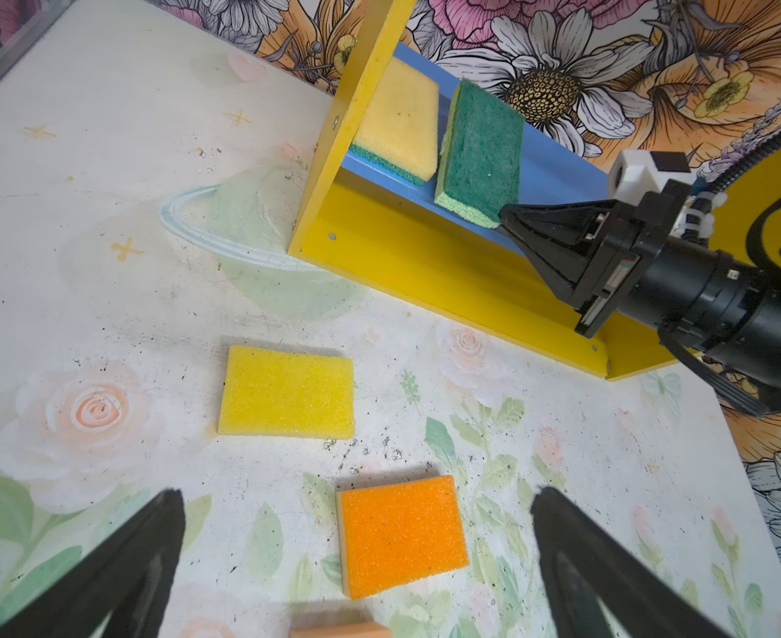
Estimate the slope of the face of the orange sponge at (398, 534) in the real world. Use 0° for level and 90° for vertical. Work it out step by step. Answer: Normal (right, down, forward): x=0.47, y=-0.40, z=-0.78
Up: x=0.48, y=-0.40, z=-0.78
Result: 0 degrees
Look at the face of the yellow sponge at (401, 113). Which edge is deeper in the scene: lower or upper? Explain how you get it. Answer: Normal (right, down, forward): x=0.48, y=-0.39, z=-0.78
Result: the upper edge
